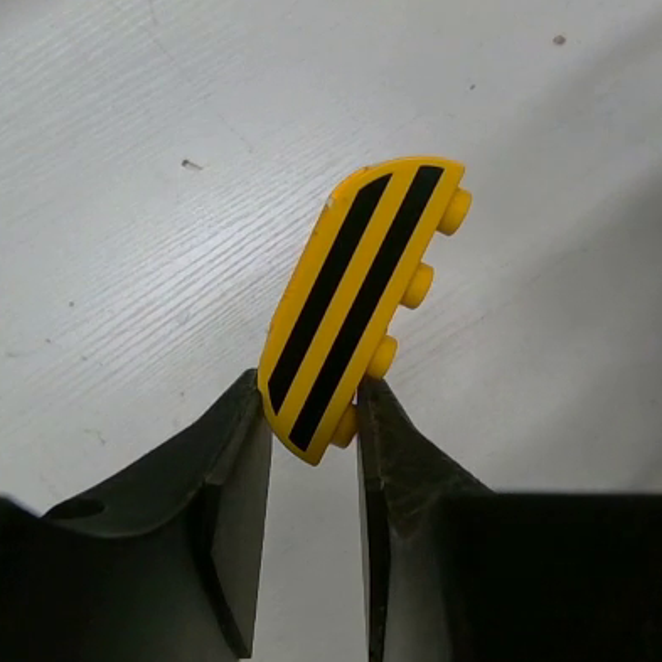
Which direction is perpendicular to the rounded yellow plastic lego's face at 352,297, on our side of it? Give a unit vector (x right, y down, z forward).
(0.00, 0.22, -0.98)

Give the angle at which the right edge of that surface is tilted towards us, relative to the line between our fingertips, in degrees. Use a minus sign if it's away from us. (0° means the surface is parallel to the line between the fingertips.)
-1

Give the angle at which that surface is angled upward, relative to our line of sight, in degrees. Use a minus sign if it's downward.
-10

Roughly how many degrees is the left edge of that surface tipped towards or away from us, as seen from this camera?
Towards by 2 degrees

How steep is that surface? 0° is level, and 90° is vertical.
17 degrees

